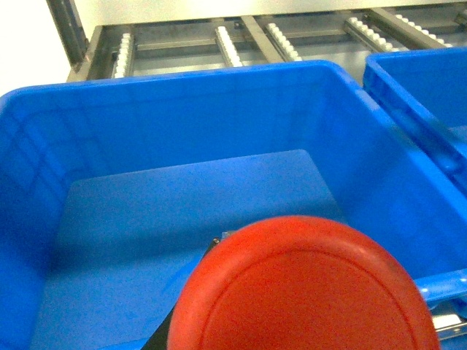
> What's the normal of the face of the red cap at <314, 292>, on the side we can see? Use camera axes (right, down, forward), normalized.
x=-0.03, y=-0.29, z=-0.96
